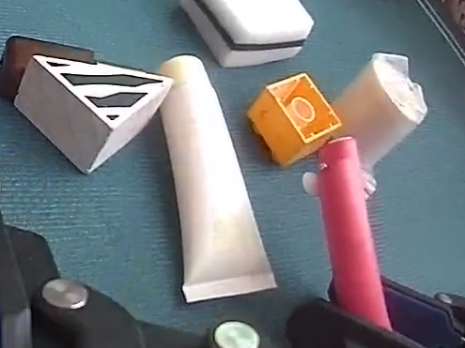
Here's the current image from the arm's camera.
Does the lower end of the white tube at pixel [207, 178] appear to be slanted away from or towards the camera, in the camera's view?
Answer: towards
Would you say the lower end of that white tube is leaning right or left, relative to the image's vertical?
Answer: right
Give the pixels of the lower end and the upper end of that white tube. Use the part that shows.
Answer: [227, 300] and [178, 56]
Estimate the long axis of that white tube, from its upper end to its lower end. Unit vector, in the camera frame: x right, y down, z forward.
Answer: [0.24, 0.90, -0.36]
